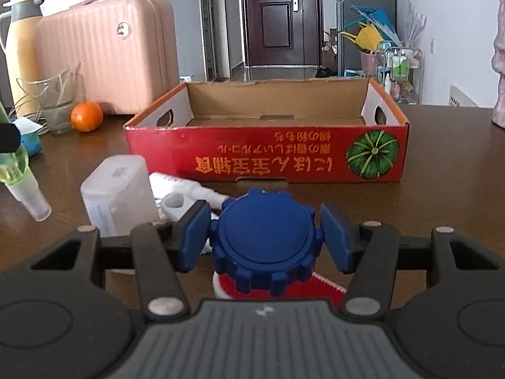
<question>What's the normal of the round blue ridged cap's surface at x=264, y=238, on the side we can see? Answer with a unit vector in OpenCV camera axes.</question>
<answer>(0.00, -0.61, -0.79)</answer>
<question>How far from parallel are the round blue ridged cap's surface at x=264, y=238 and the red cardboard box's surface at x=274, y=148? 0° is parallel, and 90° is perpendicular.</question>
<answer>72°</answer>
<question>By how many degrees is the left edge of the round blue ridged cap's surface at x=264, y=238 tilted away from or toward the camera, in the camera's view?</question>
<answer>Toward the camera by 2°</answer>
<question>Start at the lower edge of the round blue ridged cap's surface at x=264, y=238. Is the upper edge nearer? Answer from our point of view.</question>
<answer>No</answer>
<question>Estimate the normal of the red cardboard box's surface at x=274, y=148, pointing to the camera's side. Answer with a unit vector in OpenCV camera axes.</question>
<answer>(-0.14, 0.56, -0.82)</answer>
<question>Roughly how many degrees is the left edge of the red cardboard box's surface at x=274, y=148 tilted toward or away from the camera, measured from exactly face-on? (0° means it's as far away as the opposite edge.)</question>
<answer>Away from the camera by 5°</answer>
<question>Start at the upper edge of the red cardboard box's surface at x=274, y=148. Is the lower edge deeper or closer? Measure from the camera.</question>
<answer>Deeper</answer>
